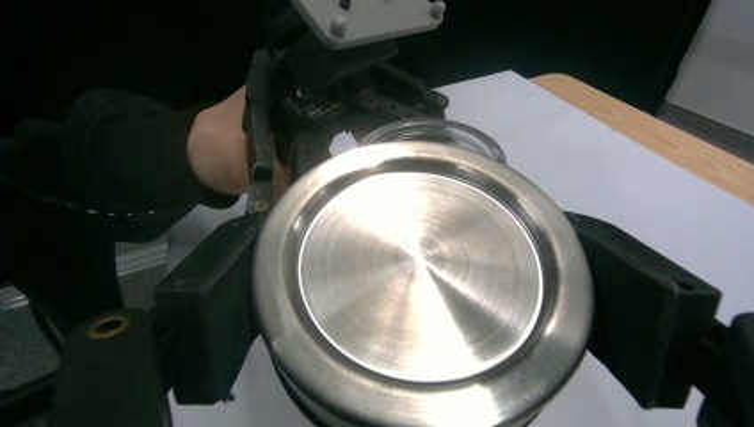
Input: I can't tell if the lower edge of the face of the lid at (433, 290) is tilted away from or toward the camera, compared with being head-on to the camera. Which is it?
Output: toward
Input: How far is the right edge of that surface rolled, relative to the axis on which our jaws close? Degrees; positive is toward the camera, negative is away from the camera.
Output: 1
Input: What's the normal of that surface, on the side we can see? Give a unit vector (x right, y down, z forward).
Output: [0.00, -0.55, -0.84]
